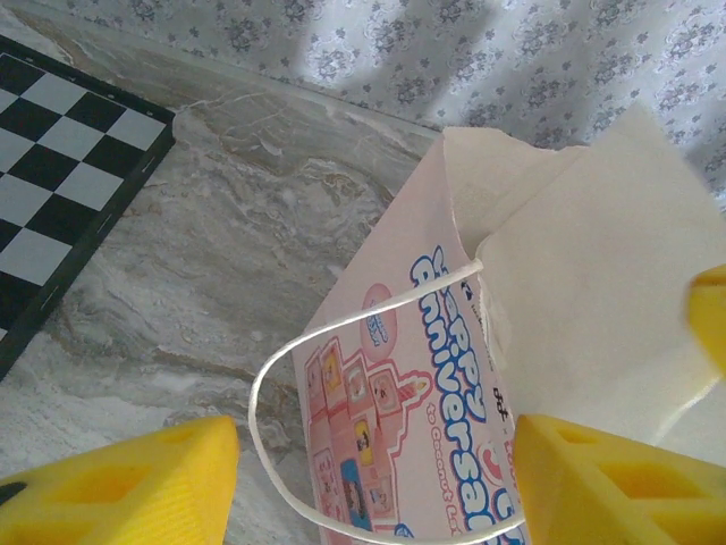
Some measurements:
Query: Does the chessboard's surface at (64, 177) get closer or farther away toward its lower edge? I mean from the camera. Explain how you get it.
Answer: Normal (right, down, forward): [0.33, -0.45, -0.83]
Result: Closer
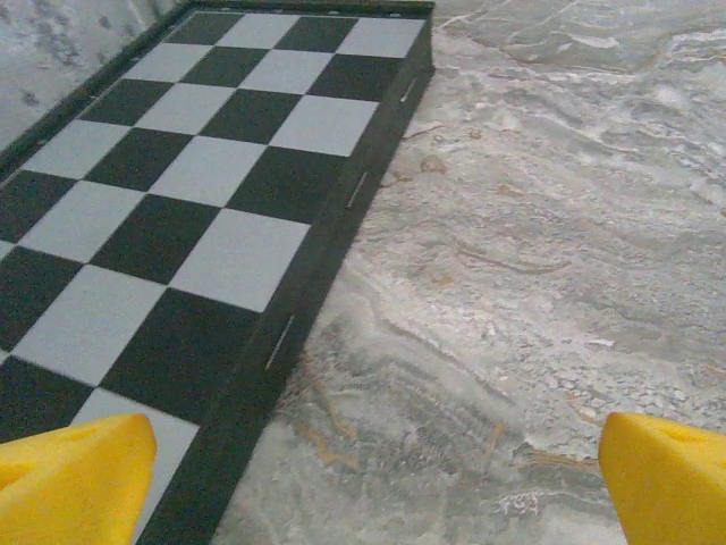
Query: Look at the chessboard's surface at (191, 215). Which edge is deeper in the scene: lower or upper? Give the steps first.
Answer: Normal (right, down, forward): [-0.13, -0.58, -0.80]
Result: Upper
